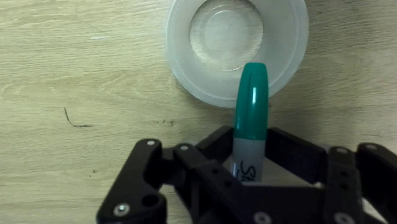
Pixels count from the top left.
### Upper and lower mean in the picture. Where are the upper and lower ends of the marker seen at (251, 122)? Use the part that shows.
(256, 62) and (245, 182)

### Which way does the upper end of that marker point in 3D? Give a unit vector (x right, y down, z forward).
(0.10, -0.99, 0.07)

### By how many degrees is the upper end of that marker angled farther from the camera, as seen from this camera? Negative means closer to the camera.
3

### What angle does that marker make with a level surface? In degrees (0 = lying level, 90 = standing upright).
22°

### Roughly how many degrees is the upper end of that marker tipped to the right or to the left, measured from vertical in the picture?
5° to the right

